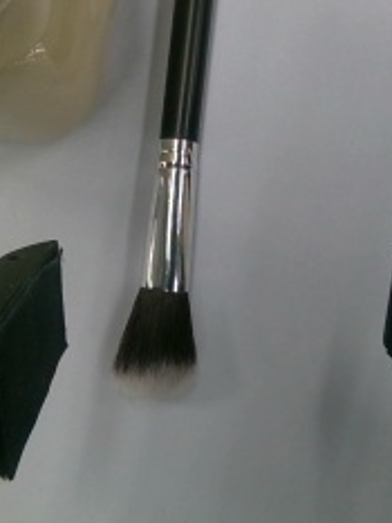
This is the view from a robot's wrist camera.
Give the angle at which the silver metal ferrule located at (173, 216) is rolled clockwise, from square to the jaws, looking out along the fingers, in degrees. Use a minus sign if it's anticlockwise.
5
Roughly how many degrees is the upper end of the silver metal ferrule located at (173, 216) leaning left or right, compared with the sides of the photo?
4° right
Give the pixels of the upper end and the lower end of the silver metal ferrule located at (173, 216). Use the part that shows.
(179, 139) and (167, 290)
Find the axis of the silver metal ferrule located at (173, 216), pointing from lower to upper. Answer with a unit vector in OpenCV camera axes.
[0.08, -0.99, -0.09]
